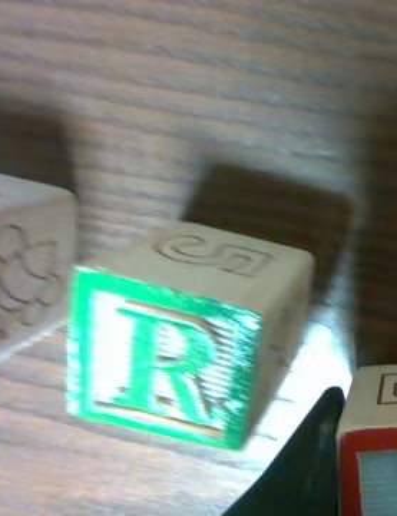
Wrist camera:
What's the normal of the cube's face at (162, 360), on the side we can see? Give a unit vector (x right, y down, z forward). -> [-0.44, 0.30, -0.85]
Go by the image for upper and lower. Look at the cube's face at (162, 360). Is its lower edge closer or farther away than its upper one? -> farther away
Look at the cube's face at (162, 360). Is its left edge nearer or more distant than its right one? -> more distant
